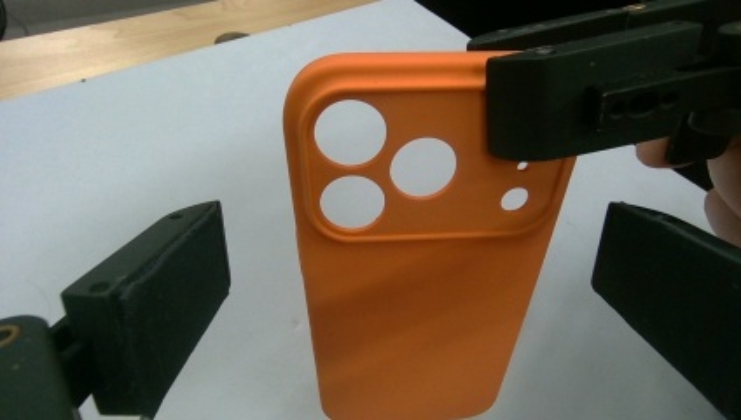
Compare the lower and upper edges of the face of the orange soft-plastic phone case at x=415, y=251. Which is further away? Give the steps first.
Normal (right, down, forward): (0.08, 0.56, -0.83)
Result: The lower edge
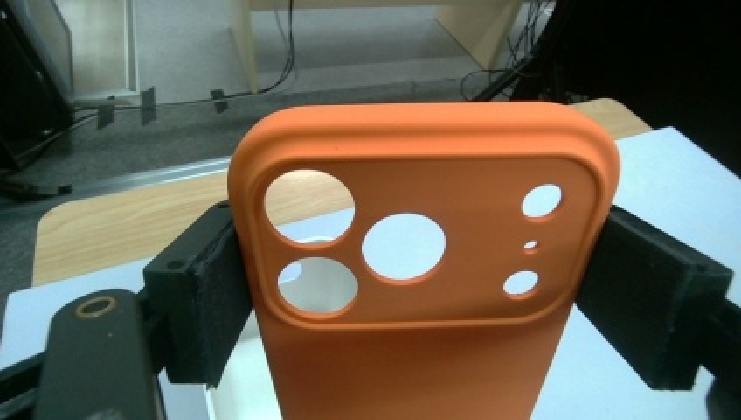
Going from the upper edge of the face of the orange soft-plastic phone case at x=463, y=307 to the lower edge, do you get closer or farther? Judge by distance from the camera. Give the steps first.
Normal (right, down, forward): (0.02, 0.49, -0.87)
Result: Farther
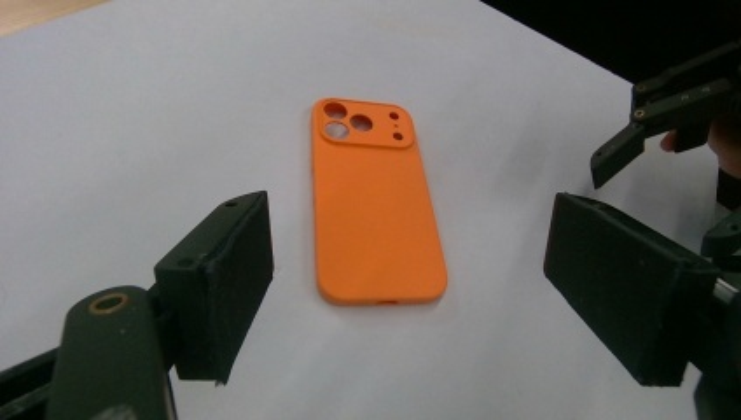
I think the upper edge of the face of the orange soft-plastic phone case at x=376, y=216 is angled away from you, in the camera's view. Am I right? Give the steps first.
Normal (right, down, forward): (0.22, -0.52, -0.82)
Result: Yes
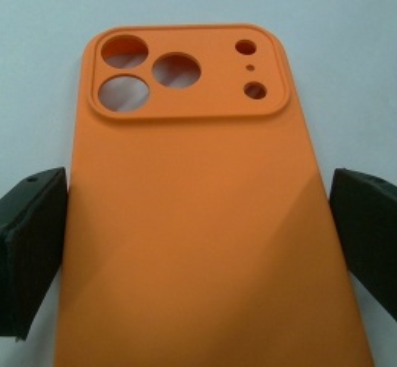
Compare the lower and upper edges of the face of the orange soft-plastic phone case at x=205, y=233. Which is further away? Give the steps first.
Normal (right, down, forward): (0.08, -0.39, -0.92)
Result: The upper edge
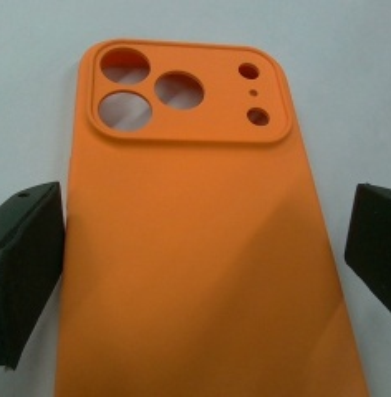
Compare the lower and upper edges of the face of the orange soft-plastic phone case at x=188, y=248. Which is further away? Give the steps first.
Normal (right, down, forward): (0.17, -0.39, -0.90)
Result: The upper edge
